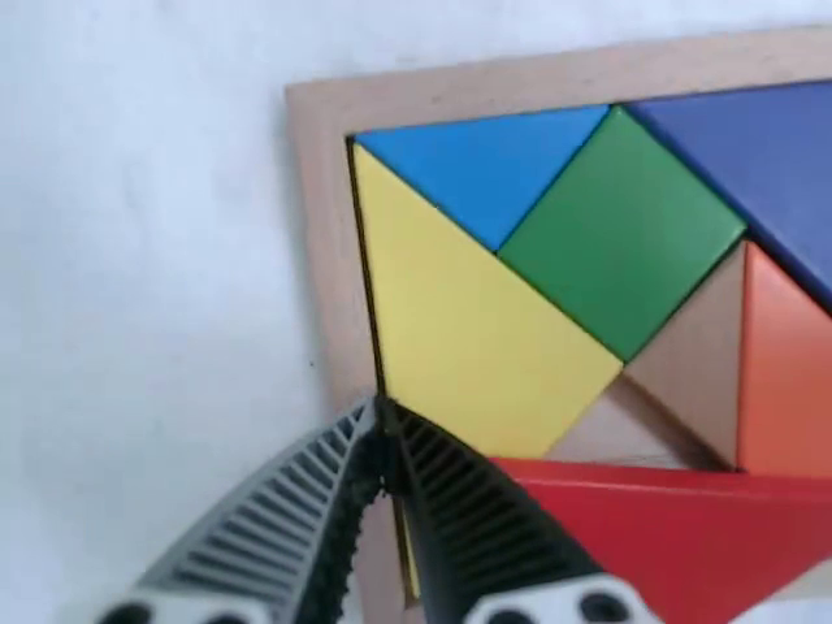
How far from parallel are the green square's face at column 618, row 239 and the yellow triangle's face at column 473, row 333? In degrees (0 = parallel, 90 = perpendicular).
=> 1 degree
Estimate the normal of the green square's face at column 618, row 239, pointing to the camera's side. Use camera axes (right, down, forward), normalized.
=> x=0.00, y=0.21, z=-0.98
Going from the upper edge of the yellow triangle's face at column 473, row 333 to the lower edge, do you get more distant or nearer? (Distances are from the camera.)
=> more distant
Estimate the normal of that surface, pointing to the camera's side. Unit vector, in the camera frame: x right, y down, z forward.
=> x=0.00, y=0.22, z=-0.98
